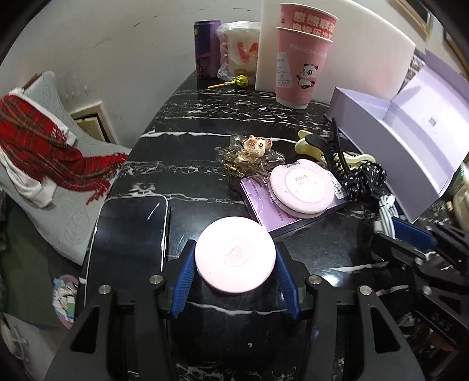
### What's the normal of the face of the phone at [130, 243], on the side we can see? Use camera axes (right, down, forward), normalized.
(0.03, -0.60, -0.80)

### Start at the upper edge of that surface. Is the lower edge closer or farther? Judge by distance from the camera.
Closer

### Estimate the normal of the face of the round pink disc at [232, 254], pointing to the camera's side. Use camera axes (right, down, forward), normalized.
(0.00, -0.63, -0.78)

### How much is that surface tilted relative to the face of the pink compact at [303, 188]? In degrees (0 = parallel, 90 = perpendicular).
4 degrees

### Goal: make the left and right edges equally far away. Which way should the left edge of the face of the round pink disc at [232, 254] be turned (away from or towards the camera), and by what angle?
Turn it 1 degree towards the camera

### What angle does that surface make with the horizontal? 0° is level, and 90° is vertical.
3 degrees

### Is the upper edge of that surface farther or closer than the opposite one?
Farther

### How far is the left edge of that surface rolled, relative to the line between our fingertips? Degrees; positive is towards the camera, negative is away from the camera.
-1

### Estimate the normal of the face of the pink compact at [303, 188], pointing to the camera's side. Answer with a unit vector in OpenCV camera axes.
(0.04, -0.58, -0.81)

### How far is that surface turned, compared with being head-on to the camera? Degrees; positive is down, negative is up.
-39

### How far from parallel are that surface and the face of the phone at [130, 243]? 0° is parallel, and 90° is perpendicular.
1 degree

